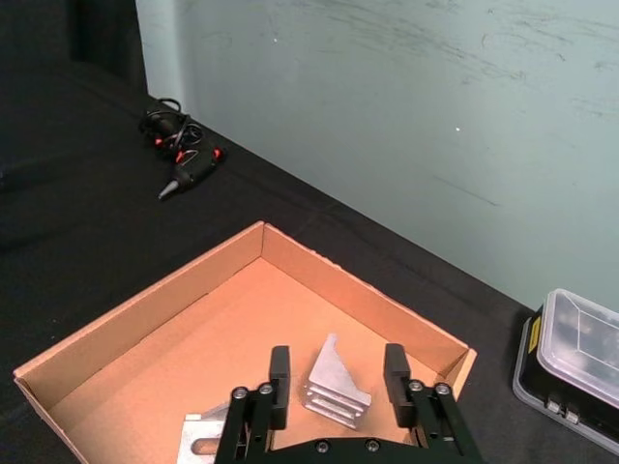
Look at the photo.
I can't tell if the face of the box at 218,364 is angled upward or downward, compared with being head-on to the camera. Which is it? upward
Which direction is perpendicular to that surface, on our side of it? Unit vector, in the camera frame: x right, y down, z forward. [0.17, -0.77, -0.62]
